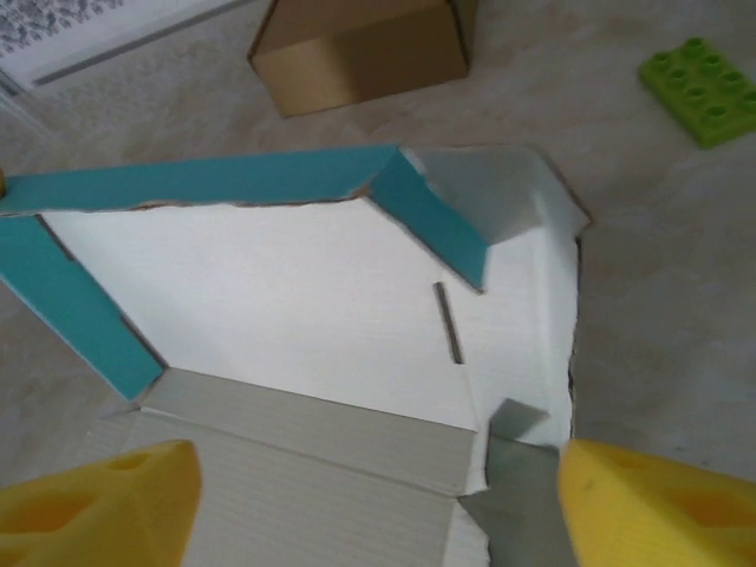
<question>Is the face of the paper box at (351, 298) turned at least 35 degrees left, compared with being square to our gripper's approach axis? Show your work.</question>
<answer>Normal (right, down, forward): (-0.37, 0.67, -0.64)
Fingers: (0.00, -0.43, 0.91)
Result: No</answer>
